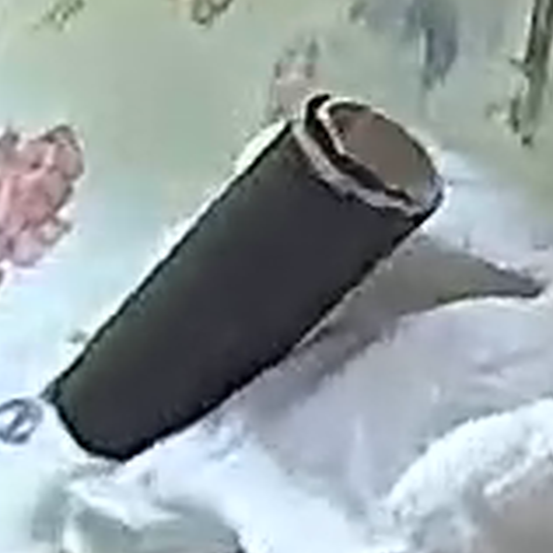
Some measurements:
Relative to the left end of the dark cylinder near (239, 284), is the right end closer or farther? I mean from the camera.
closer
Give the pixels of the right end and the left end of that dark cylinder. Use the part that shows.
(408, 126) and (75, 447)
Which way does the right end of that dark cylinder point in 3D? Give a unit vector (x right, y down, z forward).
[0.58, -0.54, -0.60]
